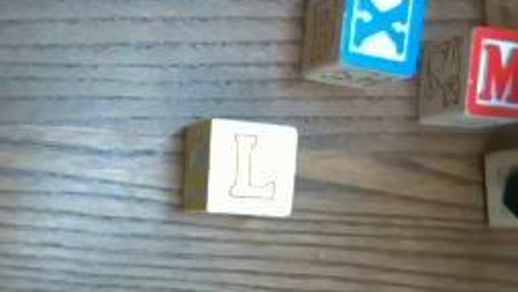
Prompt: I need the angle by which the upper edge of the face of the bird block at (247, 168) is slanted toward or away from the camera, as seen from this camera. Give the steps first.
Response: Normal (right, down, forward): (0.35, -0.05, -0.93)
Result: 1° away from the camera

